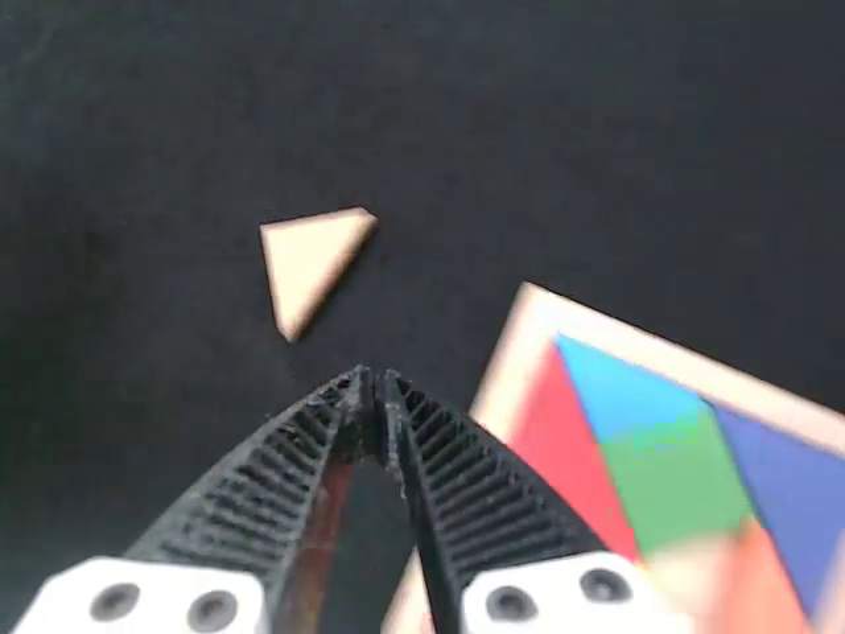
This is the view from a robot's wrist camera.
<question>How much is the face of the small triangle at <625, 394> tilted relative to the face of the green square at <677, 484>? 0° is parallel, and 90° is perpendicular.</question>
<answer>2°.</answer>
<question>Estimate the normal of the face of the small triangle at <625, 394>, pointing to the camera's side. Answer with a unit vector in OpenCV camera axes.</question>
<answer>x=-0.10, y=-0.11, z=-0.99</answer>
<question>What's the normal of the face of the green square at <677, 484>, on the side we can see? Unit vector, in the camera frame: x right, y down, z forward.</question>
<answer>x=-0.09, y=-0.09, z=-0.99</answer>
